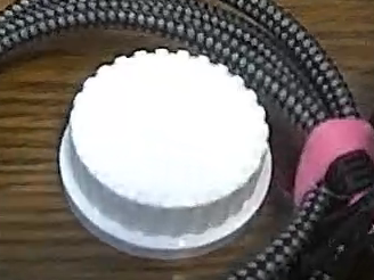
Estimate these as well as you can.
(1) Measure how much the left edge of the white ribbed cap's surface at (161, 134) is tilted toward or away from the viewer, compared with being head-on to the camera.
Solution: Toward by 4 degrees
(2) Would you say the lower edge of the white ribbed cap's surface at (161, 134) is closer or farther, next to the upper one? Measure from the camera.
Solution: Closer
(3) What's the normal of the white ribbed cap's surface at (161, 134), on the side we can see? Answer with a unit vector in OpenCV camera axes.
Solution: x=0.08, y=-0.57, z=-0.82
